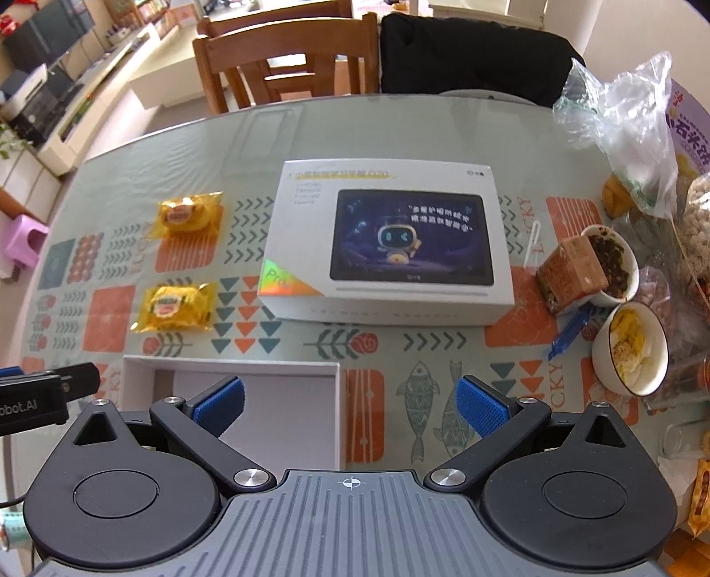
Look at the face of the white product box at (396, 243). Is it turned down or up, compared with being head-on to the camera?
Up
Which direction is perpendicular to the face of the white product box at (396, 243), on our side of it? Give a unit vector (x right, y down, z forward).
(-0.06, -0.38, -0.92)
